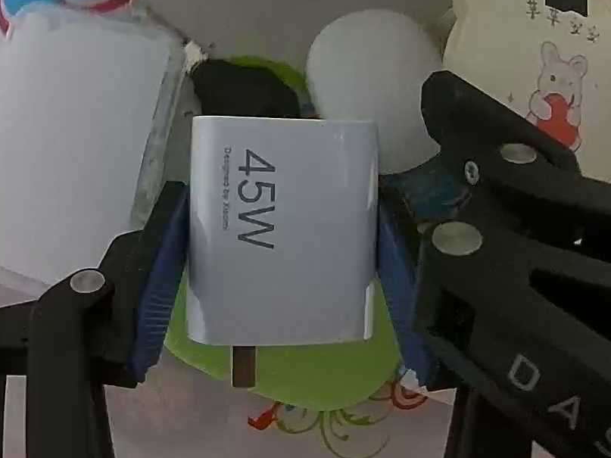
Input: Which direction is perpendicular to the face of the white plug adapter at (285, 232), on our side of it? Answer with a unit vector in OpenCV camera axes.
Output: [0.09, 0.11, -0.99]
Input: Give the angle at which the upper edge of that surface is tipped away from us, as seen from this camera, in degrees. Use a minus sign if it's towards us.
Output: -7
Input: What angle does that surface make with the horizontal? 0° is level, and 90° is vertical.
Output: 5°
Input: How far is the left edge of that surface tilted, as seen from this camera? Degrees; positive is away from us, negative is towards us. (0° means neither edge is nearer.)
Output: -3
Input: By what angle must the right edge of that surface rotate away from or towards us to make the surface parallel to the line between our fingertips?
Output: turn it towards us by 1°
